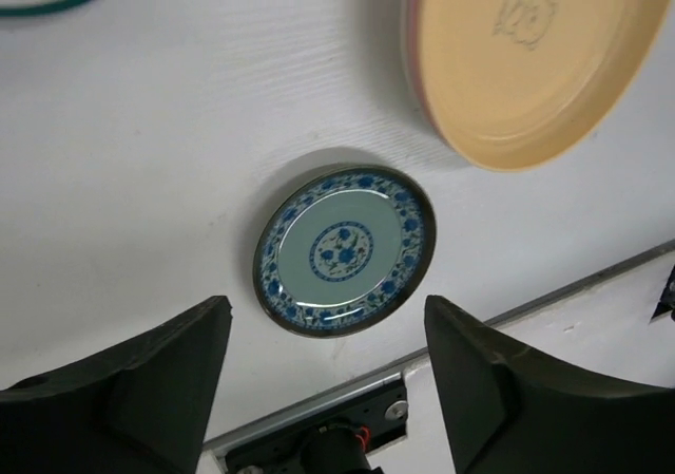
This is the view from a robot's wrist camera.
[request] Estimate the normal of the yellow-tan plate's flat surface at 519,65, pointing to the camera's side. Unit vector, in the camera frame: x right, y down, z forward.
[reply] (0.40, 0.45, -0.80)
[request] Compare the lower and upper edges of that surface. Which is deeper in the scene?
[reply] lower
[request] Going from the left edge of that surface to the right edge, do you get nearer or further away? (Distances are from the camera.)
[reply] further away
